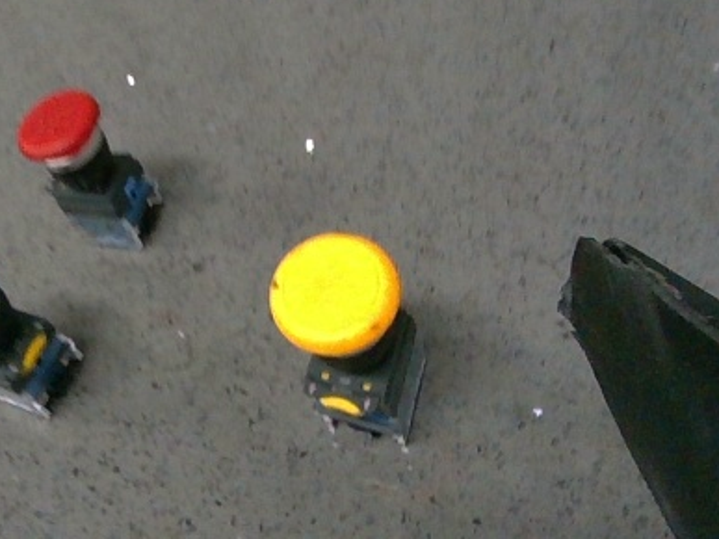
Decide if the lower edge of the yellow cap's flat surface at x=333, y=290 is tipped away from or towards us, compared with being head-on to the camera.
Towards us
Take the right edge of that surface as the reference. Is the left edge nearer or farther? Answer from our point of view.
Farther
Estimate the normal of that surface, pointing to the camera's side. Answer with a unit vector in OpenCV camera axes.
[-0.19, -0.48, -0.86]
